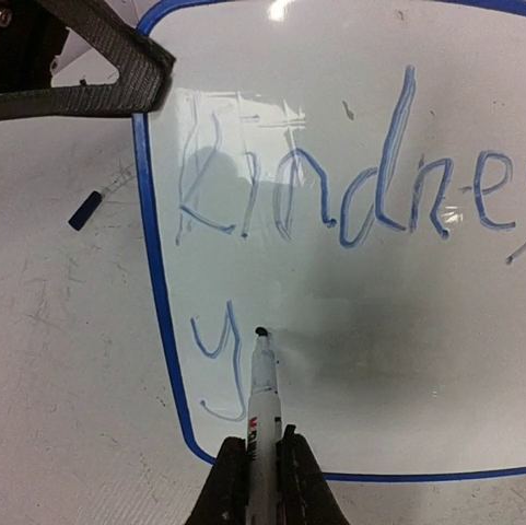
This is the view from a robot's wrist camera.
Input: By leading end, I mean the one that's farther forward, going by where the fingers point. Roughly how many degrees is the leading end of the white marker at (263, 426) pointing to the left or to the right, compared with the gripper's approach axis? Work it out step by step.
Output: Ends: upper (264, 327); lower (262, 524)
Axis, lower to upper (right, down, forward): (0.01, -0.36, 0.93)
Fingers: (-0.01, -0.45, 0.90)
Result: 1° right
